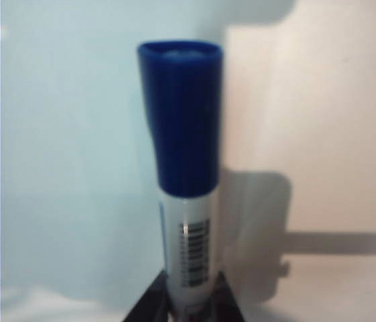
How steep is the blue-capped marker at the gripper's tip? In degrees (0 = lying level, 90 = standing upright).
13°
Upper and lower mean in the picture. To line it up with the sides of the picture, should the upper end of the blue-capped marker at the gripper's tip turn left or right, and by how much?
Turn it 3° right
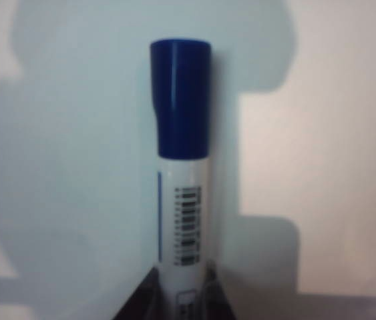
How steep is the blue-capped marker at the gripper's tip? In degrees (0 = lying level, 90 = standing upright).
3°
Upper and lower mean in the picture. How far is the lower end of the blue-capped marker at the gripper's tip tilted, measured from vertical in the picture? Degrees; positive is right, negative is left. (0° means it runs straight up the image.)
1
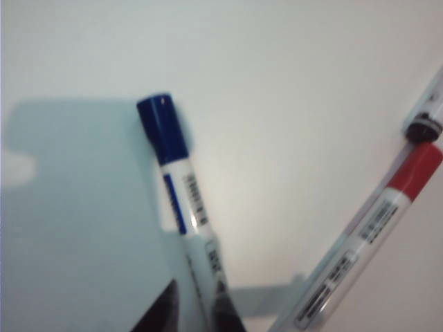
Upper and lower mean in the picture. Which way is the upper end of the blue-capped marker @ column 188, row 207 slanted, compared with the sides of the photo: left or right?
Left
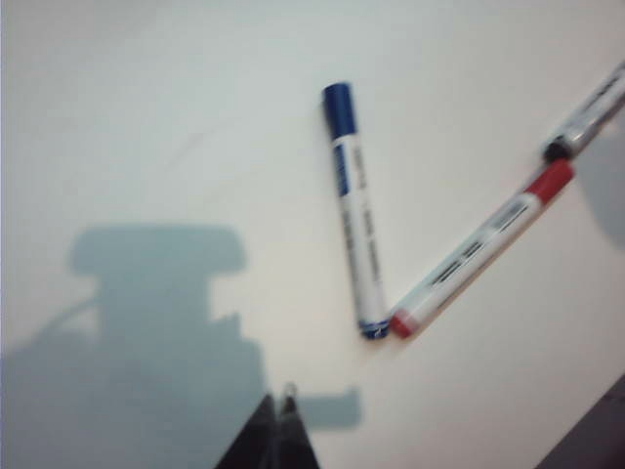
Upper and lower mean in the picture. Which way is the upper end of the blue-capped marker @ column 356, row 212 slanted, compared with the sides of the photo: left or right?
Left
